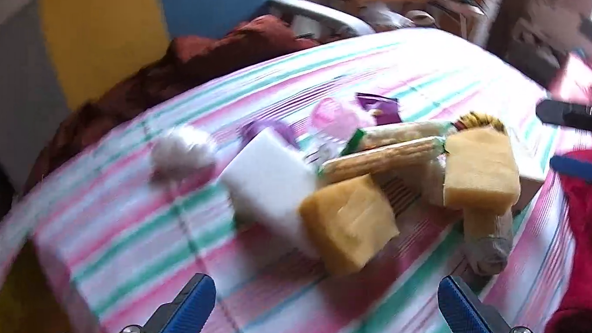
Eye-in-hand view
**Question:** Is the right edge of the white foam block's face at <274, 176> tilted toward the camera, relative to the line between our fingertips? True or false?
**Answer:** false

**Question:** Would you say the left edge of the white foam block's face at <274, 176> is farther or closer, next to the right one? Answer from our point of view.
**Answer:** closer

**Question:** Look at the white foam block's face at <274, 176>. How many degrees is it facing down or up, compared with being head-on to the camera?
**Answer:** up by 25 degrees

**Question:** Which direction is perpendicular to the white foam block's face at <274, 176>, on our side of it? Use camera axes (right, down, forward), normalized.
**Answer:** x=0.42, y=-0.43, z=-0.80

